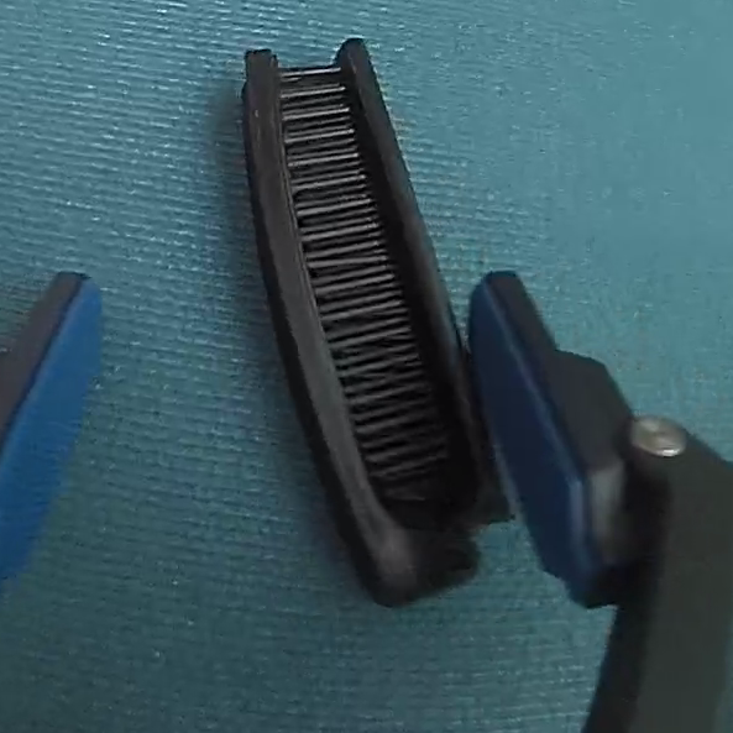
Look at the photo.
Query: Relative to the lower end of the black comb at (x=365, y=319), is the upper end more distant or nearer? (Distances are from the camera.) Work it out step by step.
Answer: Ends: upper (x=292, y=40); lower (x=435, y=595)
Axis, lower to upper (right, down, forward): x=-0.24, y=-0.95, z=0.19
Result: More distant
